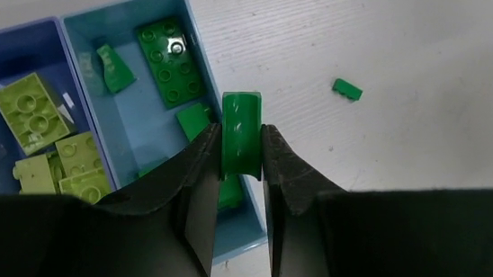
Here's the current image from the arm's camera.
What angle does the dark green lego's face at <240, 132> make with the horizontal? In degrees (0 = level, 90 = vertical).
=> 7 deg
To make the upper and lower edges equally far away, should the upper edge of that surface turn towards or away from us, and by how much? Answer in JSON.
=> {"turn": "away", "degrees": 2}
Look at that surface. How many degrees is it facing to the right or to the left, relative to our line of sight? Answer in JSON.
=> {"direction": "right", "degrees": 2}
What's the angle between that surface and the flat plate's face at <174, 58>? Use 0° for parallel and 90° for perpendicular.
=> 7 deg
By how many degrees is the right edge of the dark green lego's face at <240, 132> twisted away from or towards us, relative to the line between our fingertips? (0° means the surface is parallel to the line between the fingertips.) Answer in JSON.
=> {"direction": "away", "degrees": 5}
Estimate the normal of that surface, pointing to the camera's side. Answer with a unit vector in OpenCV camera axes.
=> [0.06, 0.05, -1.00]
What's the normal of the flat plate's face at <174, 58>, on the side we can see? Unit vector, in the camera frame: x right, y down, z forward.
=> [0.17, 0.12, -0.98]
